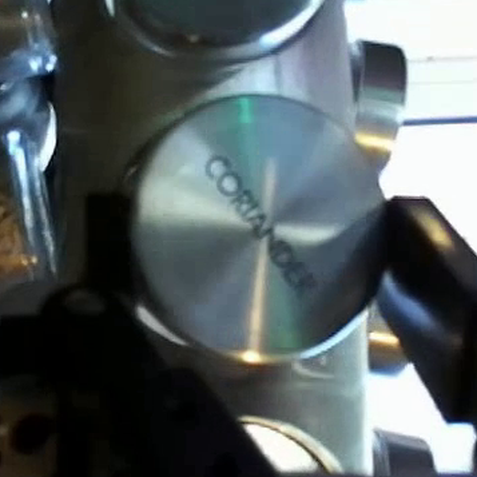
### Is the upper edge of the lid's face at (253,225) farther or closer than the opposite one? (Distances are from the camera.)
farther

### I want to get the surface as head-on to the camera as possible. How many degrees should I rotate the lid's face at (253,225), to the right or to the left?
turn it left by 10 deg

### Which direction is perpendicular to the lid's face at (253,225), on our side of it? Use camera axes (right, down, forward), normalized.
(0.15, -0.14, -0.98)

